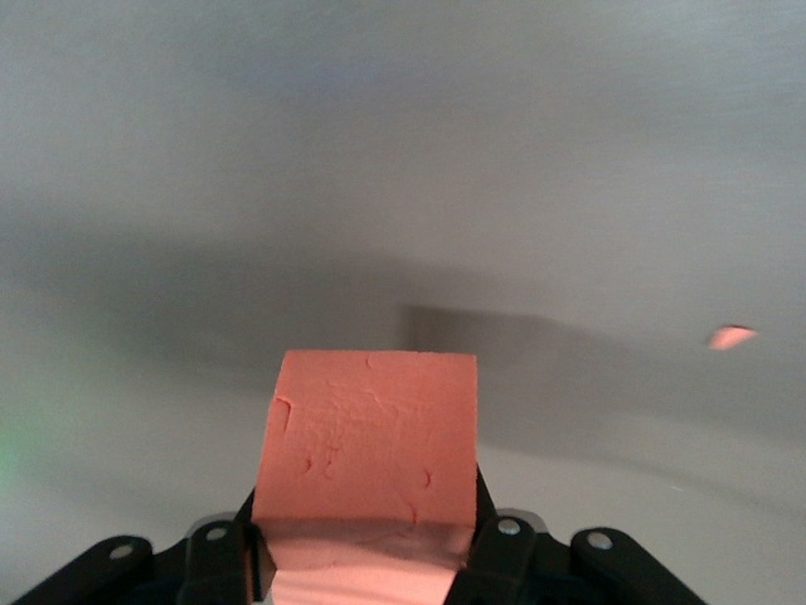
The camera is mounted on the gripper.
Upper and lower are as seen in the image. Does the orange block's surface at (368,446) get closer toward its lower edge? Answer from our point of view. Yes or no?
Yes.

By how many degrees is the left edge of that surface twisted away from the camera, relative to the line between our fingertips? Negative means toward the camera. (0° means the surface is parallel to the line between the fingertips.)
1

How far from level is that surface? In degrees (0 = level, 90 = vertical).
74°.

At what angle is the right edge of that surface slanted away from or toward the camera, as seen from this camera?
Toward the camera by 5°.

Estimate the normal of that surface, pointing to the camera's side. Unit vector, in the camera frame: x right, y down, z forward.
[-0.02, -0.67, -0.74]

